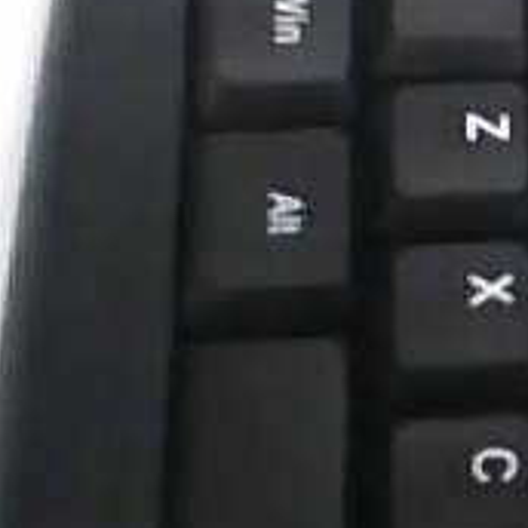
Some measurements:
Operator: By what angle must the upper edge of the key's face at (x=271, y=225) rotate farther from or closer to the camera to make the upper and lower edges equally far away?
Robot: Turn it closer to the camera by 23°.
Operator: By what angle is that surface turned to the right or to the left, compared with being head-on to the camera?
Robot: To the left by 17°.
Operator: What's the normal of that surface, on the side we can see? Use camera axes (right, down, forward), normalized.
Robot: [-0.28, -0.35, -0.89]
